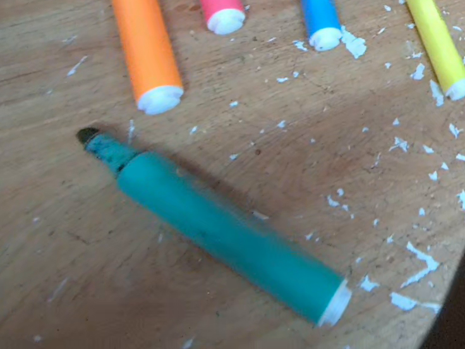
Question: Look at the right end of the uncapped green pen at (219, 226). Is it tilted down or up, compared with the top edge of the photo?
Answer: Down.

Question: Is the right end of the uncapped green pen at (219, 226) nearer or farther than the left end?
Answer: Nearer.

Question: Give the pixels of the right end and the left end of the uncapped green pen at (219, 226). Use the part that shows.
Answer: (343, 311) and (78, 131)

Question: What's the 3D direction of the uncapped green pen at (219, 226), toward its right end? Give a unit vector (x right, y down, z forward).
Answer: (0.76, 0.58, -0.30)

